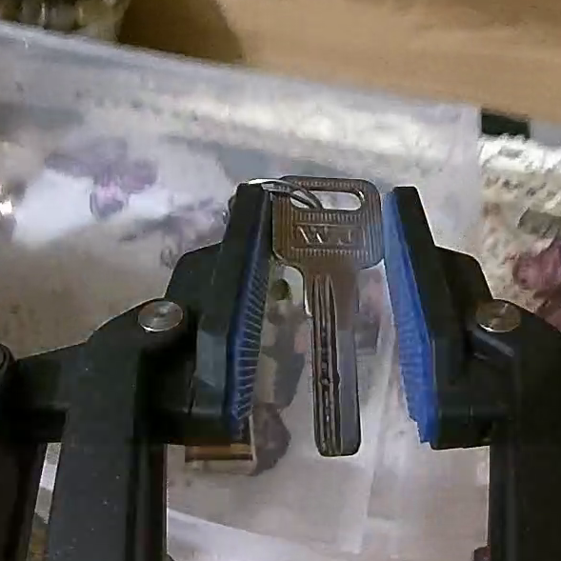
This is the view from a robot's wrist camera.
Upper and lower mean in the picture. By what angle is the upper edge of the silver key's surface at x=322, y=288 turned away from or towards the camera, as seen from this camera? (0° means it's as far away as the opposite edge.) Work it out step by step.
Normal (right, down, forward): x=0.00, y=-0.37, z=-0.93
Result: 21 degrees away
